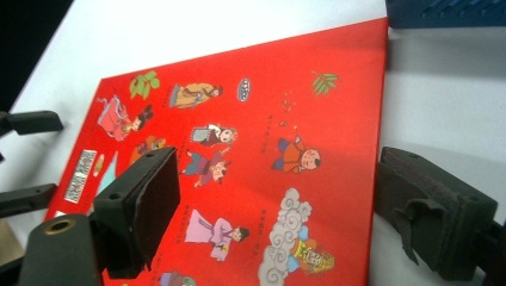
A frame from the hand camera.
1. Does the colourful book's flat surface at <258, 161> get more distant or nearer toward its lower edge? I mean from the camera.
Nearer
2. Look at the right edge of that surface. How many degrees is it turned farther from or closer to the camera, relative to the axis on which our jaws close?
Closer to the camera by 29°
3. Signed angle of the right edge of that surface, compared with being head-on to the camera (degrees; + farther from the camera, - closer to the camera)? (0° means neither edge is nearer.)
-29
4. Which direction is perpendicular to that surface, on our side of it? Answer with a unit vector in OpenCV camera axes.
x=-0.48, y=-0.33, z=-0.81
